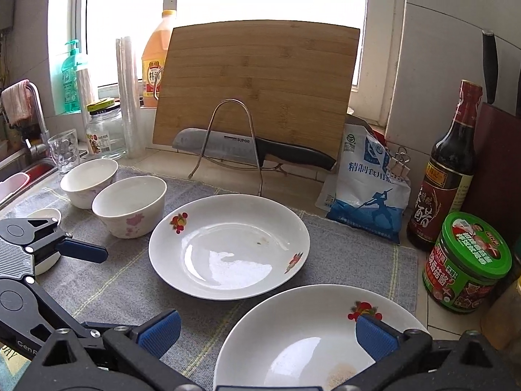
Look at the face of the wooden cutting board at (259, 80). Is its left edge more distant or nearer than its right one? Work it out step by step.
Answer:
Normal (right, down, forward): [-0.34, 0.15, -0.93]
Result: More distant.
